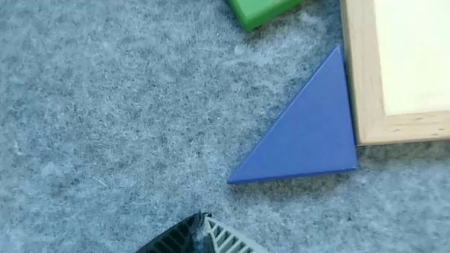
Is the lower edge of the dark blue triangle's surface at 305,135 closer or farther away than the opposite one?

closer

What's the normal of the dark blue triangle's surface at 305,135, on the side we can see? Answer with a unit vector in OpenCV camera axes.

x=-0.13, y=-0.21, z=-0.97

